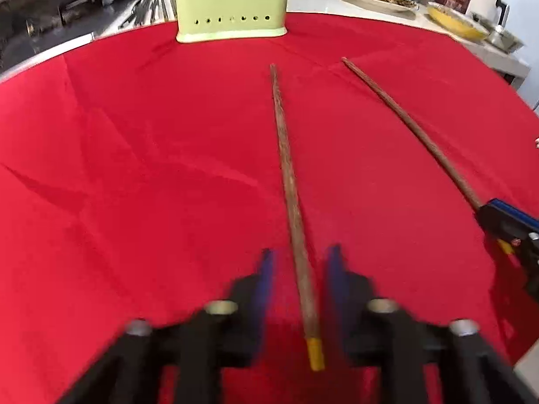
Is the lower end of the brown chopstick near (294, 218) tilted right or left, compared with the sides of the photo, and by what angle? right by 9°
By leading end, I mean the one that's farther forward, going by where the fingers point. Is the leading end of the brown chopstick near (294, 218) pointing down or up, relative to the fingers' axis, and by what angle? up by 40°
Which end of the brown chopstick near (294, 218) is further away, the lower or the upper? the upper end
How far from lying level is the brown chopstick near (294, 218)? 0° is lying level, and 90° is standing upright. 0°
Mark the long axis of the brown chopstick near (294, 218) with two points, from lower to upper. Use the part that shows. (318, 370) and (272, 64)
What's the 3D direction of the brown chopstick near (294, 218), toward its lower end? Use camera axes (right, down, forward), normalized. (0.08, 0.84, -0.54)
